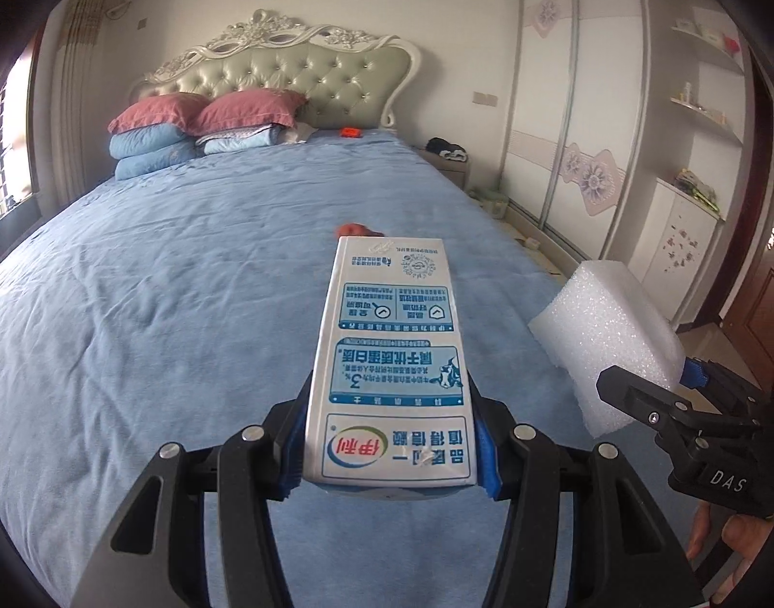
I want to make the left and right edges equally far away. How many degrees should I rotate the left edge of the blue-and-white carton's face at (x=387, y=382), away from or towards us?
turn it 2 degrees away from us
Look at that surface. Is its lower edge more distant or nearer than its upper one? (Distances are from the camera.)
nearer
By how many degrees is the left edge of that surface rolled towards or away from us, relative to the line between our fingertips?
2 degrees towards us
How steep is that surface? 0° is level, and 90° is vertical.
12 degrees
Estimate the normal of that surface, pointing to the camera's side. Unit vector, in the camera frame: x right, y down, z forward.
(0.04, -0.64, -0.77)
